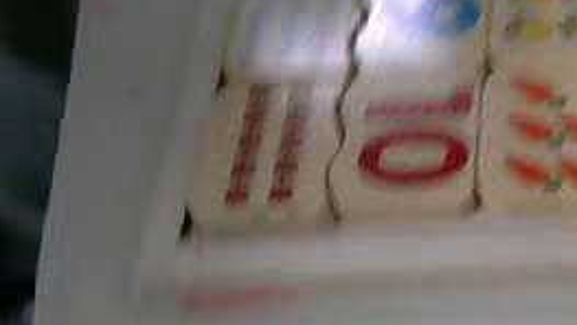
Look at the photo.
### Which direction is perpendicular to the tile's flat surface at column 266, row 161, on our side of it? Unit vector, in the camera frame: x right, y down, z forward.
x=-0.33, y=-0.69, z=-0.64

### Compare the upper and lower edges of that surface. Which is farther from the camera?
the upper edge

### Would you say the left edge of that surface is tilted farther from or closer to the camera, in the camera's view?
farther from the camera

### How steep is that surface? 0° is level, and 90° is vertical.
3°

